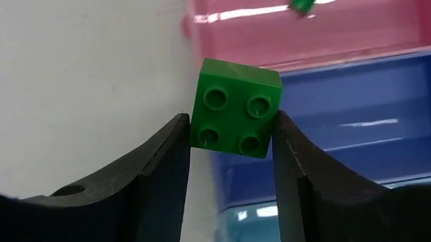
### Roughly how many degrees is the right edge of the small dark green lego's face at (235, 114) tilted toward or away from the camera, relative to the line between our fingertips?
away by 1 degree

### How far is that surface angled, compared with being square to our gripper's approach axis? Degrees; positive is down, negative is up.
-44

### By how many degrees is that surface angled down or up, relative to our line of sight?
down by 13 degrees

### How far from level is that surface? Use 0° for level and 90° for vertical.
4 degrees

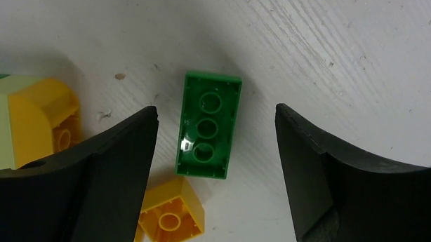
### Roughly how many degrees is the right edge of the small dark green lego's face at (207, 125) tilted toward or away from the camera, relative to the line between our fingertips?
toward by 2 degrees

